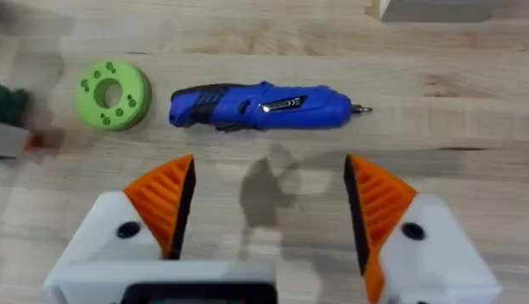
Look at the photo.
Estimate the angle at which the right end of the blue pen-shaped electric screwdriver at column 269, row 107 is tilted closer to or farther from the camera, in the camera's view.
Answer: 9° closer
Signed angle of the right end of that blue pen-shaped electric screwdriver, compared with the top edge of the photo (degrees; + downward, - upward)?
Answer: 2
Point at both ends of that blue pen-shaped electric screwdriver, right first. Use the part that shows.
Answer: column 371, row 111 and column 168, row 104
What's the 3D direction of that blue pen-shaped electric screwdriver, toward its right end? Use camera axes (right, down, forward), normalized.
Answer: (0.99, 0.06, -0.15)
